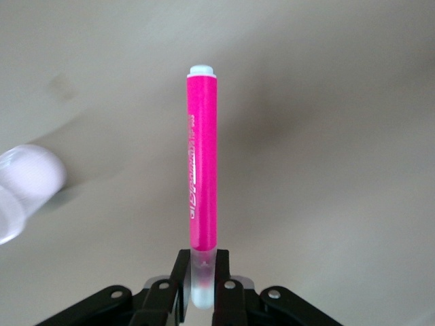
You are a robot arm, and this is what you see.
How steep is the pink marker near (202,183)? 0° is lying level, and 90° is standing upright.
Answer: 12°
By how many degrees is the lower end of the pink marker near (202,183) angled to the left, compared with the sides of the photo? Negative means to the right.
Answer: -1
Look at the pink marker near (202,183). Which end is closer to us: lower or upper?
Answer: upper
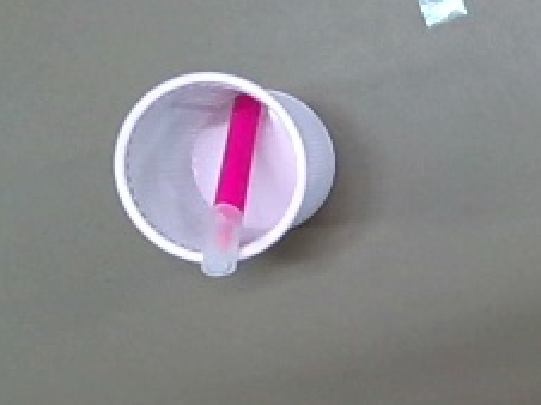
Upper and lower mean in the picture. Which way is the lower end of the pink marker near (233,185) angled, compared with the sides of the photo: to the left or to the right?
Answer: left
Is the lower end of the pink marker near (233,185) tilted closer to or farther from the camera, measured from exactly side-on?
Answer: closer
